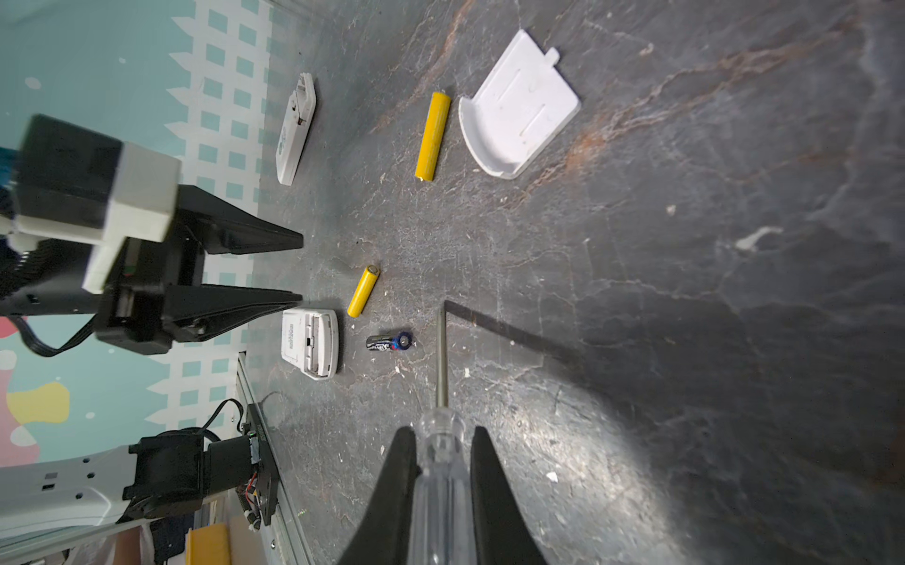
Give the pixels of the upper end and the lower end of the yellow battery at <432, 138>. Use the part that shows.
<442, 93> and <422, 180>
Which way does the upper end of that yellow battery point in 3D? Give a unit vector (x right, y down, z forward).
x=0.27, y=-0.93, z=-0.27
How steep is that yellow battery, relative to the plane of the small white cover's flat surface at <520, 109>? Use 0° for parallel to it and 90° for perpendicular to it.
1 degree.
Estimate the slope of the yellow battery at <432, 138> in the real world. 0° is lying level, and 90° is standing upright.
0 degrees.
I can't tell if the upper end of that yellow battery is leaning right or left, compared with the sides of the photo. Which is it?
Right.
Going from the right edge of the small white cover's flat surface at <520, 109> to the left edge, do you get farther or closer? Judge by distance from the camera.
Farther.
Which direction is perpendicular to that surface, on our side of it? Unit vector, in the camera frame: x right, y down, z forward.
x=-0.74, y=-0.04, z=-0.67
